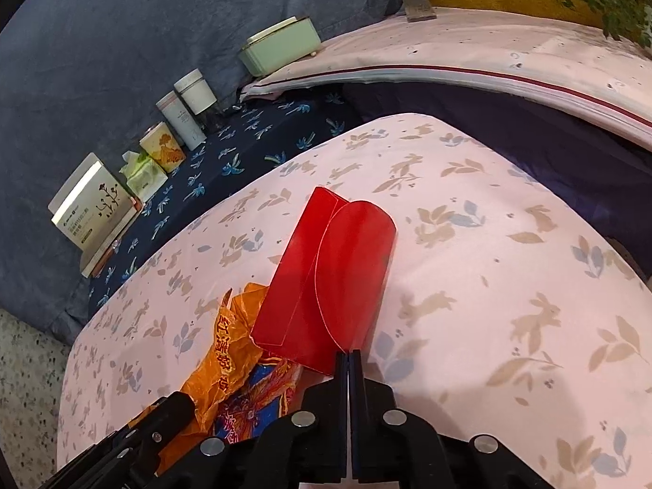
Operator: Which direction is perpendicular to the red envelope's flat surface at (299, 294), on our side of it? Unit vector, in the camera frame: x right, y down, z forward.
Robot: x=0.37, y=-0.30, z=-0.88
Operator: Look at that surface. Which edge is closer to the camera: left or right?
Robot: left
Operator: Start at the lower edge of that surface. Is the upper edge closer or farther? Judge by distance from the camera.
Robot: farther
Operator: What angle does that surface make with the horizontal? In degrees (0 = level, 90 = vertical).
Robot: 52 degrees
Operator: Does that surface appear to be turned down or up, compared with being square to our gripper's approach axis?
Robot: up
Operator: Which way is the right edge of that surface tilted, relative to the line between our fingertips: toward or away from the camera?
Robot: away
